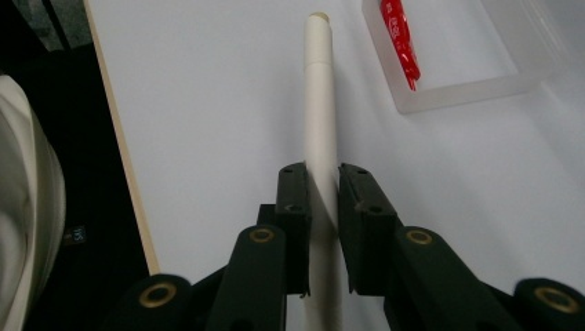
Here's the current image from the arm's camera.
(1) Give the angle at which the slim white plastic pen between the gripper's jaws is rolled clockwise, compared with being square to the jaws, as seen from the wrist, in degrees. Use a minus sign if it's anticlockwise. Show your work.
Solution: Ends: upper 316,13; lower 328,330
Axis, lower to upper (right, down, forward): [-0.01, -0.97, 0.26]
Fingers: [-0.01, -0.31, 0.95]
Result: -1
